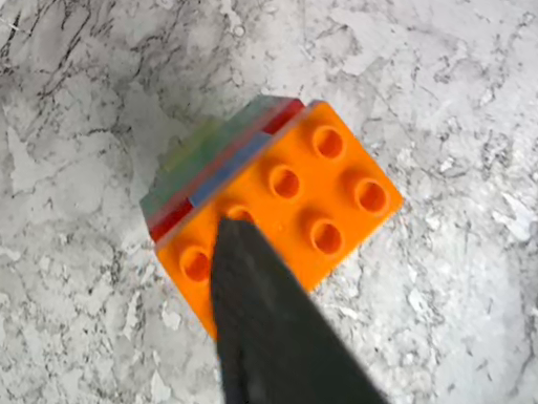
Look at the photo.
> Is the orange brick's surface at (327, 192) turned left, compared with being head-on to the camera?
nope
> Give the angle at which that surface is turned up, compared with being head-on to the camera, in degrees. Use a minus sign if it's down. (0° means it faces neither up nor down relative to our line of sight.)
-7
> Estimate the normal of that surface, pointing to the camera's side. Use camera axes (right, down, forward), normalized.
(0.23, 0.13, -0.96)
